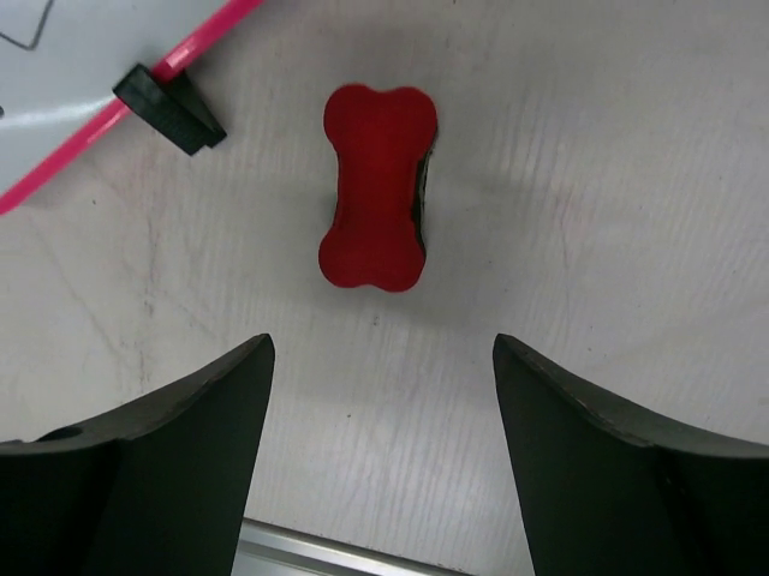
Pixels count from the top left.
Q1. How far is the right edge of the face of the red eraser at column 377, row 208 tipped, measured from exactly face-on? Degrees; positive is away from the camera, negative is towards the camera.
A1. -7

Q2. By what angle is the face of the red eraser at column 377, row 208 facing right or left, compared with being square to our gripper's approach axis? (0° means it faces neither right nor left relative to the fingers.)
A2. left by 7°

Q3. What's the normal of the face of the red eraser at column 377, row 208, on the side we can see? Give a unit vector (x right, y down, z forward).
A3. x=-0.10, y=0.29, z=-0.95

